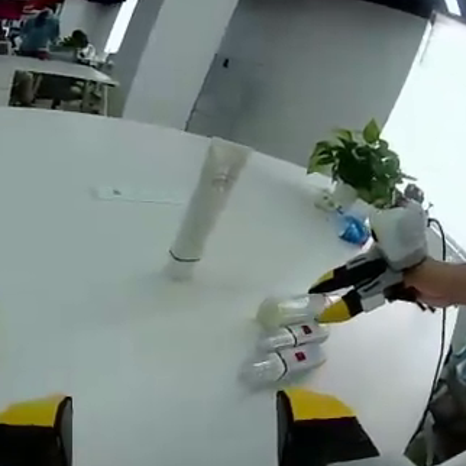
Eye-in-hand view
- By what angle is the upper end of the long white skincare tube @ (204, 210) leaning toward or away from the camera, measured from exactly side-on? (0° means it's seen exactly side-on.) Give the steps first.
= Ends: upper (233, 141); lower (173, 278)
Axis, lower to upper (right, down, forward): x=0.42, y=-0.80, z=-0.43
Result: 26 degrees toward the camera
